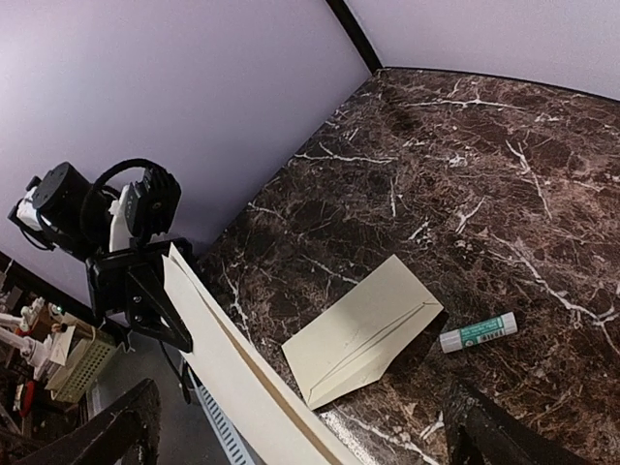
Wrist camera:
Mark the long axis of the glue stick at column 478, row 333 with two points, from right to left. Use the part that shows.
column 516, row 322 and column 440, row 344
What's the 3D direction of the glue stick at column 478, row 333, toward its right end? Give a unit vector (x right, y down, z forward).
[0.84, -0.33, -0.42]
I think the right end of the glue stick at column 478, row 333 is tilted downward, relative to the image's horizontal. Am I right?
No
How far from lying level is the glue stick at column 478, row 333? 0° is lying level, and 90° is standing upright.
1 deg
